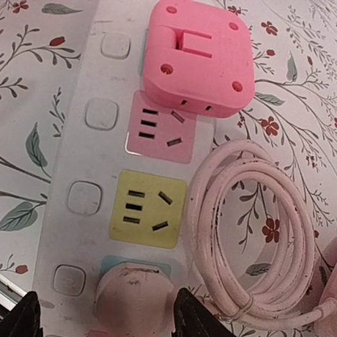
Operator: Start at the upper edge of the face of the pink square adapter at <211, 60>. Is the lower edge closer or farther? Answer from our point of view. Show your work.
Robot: Normal (right, down, forward): x=0.21, y=-0.14, z=-0.97
Result: closer
